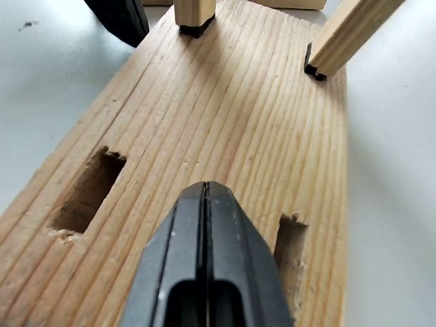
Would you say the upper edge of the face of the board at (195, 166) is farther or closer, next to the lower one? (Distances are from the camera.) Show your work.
Normal (right, down, forward): [0.16, -0.45, -0.88]
Result: farther

